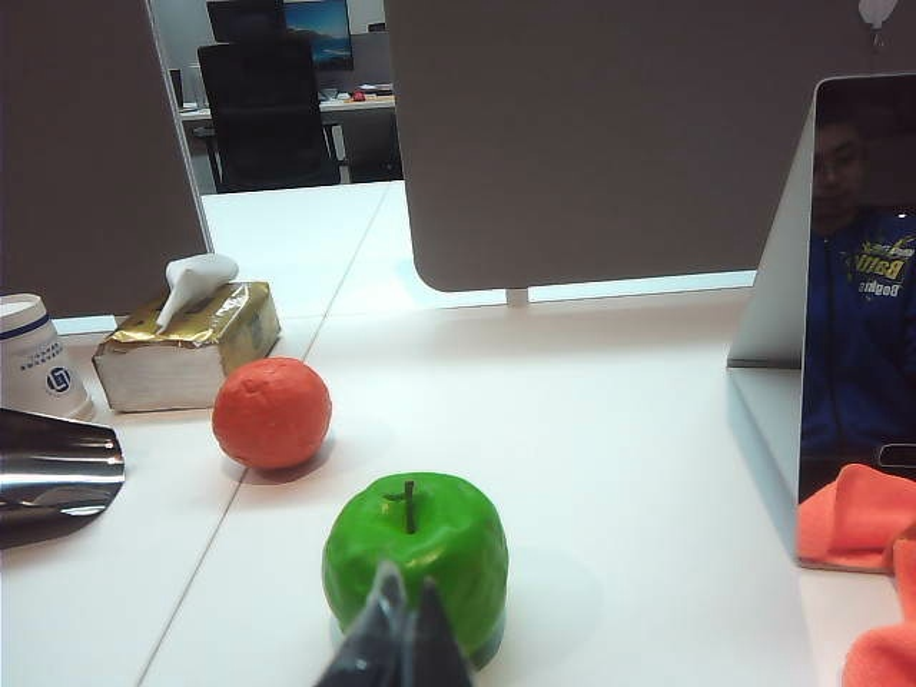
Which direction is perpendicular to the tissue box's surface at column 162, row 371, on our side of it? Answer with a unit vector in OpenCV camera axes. [-0.04, 0.43, -0.90]
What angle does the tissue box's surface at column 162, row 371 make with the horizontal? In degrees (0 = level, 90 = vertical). 90 degrees
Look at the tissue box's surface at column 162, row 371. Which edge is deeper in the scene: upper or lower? the lower edge
